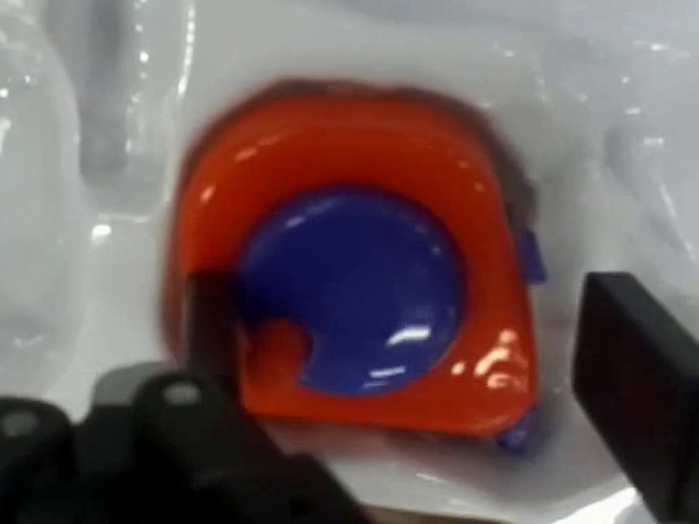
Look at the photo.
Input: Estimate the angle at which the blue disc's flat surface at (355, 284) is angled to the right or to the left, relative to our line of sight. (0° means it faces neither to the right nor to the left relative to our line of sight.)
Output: 4° right
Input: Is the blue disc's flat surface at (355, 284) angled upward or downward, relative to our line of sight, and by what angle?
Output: 15° down
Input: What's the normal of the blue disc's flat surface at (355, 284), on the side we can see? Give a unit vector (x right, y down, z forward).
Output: x=0.06, y=0.25, z=-0.97
